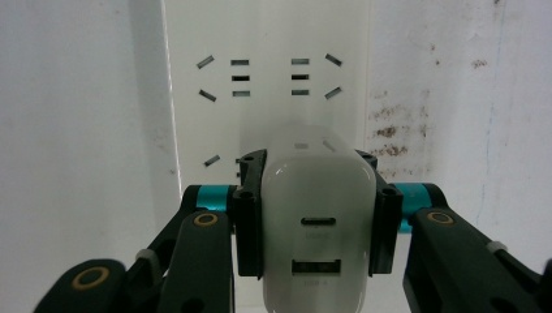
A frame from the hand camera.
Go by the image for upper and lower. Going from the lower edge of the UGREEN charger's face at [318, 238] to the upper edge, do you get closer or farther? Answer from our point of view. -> closer
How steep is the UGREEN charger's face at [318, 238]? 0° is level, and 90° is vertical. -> 2 degrees
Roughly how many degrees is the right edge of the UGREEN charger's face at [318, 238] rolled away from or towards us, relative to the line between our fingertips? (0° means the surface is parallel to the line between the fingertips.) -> 1 degree away
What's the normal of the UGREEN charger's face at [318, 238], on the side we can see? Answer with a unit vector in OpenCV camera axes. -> x=0.03, y=0.24, z=-0.97
